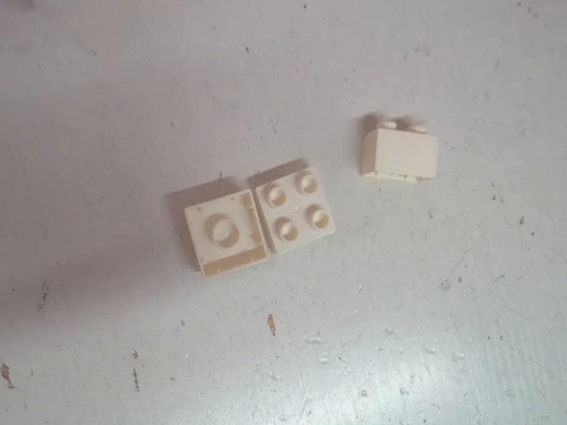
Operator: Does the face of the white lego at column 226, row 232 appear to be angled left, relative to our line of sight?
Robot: No
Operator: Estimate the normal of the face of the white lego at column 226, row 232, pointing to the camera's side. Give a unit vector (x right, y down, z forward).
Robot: x=0.30, y=-0.02, z=-0.95
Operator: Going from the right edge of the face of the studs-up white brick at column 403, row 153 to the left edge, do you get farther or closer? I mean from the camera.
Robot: Closer
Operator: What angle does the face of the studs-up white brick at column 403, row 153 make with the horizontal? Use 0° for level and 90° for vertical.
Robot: 1 degree
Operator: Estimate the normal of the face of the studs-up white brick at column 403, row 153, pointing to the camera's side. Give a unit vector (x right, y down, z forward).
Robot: x=0.25, y=-0.04, z=-0.97
